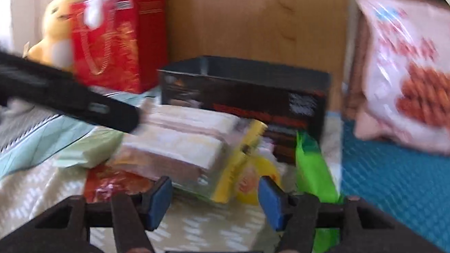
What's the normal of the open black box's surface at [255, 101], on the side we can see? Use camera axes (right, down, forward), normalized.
(-0.41, 0.35, -0.84)
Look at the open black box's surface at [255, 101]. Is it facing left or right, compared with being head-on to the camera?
left
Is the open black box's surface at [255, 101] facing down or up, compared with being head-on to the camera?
down
